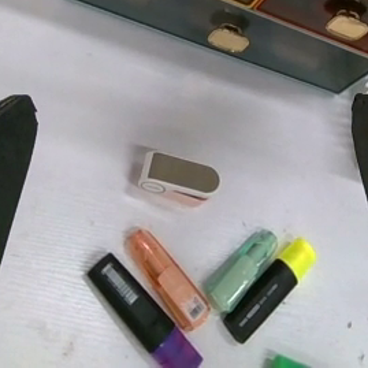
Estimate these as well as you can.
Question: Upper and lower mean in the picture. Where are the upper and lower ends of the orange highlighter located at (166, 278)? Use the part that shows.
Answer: (132, 233) and (201, 325)

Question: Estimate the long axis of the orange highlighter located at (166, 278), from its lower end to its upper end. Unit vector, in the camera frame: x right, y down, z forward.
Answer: x=-0.63, y=-0.78, z=0.04

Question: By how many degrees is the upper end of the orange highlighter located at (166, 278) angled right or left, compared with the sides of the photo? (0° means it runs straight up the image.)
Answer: left by 37°

